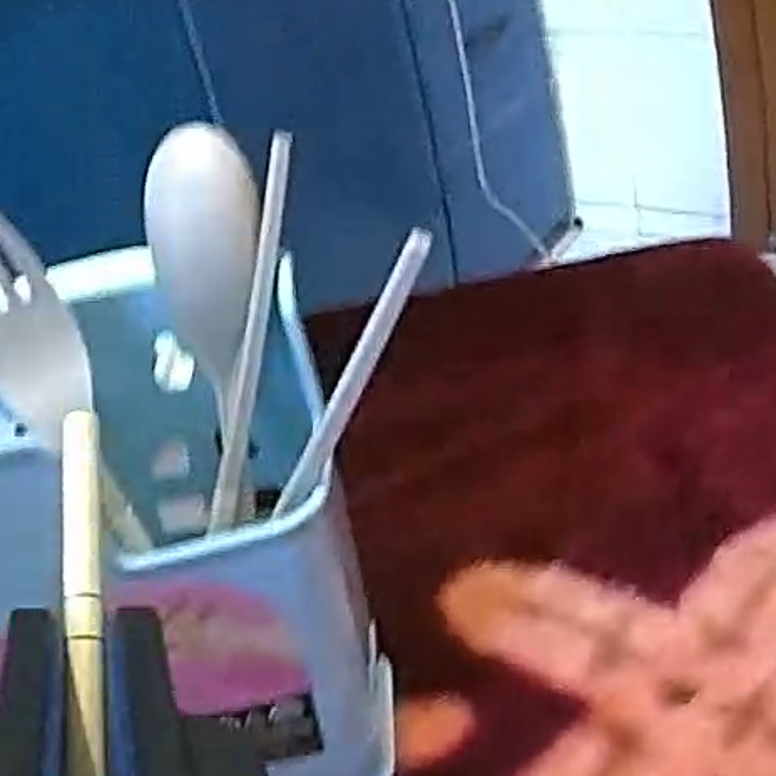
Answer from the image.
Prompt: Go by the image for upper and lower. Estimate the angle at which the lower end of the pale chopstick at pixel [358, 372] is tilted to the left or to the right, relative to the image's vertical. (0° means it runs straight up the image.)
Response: To the left by 26 degrees.

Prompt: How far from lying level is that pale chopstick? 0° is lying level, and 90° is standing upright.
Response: 56 degrees.

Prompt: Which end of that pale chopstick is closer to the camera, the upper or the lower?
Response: The upper end.

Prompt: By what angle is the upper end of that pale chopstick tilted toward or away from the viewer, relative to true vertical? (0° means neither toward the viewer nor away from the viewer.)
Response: Toward the viewer by 17 degrees.

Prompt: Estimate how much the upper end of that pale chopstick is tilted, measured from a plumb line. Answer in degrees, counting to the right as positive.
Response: 31

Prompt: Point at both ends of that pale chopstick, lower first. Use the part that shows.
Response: [287, 512] and [425, 230]

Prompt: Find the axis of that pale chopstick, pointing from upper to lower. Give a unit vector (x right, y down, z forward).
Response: x=-0.37, y=0.70, z=0.61

